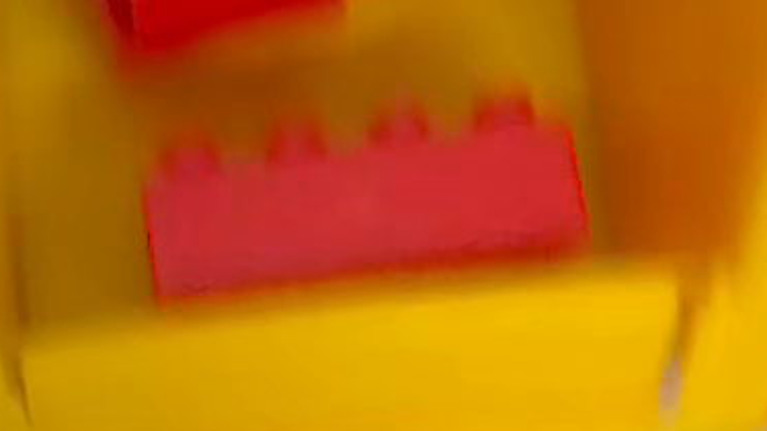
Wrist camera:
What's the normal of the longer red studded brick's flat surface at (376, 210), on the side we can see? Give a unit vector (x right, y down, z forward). x=0.11, y=-0.33, z=-0.94
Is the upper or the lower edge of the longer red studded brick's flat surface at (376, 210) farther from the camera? The upper edge.
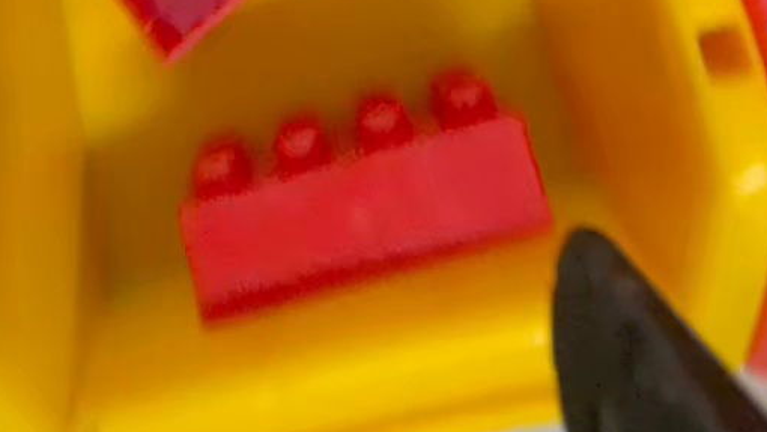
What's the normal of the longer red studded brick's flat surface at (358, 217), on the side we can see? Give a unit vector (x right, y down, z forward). x=0.06, y=0.21, z=-0.98
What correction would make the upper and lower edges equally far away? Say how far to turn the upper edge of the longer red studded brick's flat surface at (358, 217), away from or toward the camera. Turn it away from the camera by 12°.
